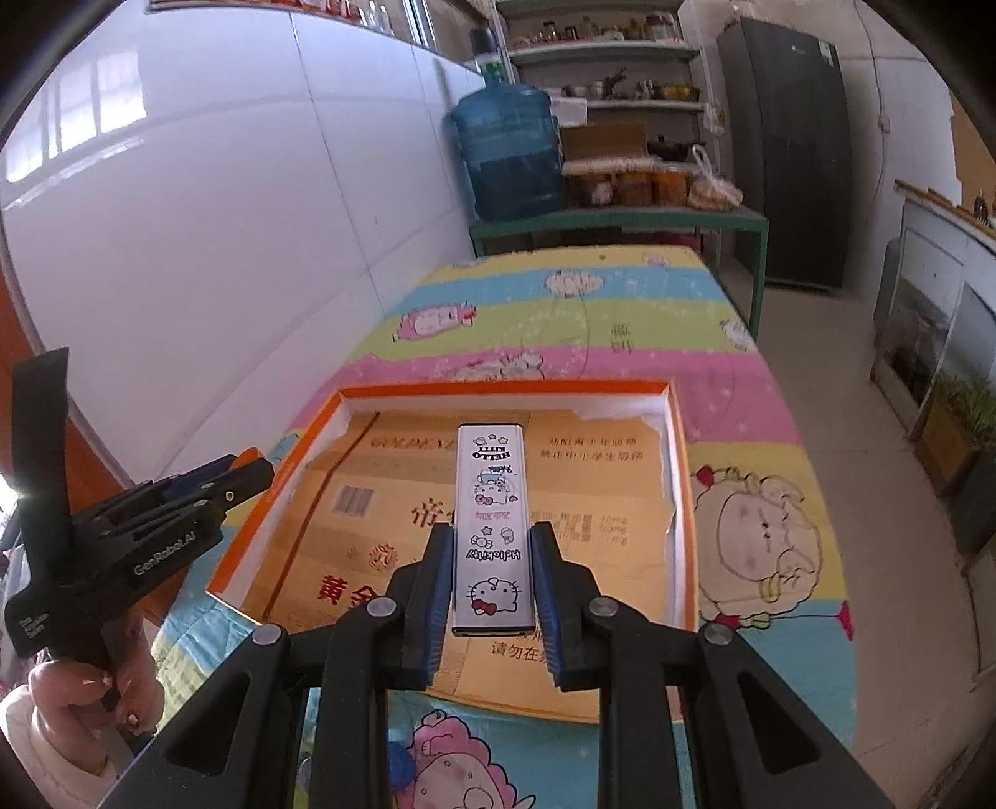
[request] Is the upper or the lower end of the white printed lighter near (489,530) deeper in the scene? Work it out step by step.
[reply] Ends: upper (486,423); lower (494,636)
Axis, lower to upper (right, down, forward): (-0.05, -0.75, 0.66)
Result: The upper end.
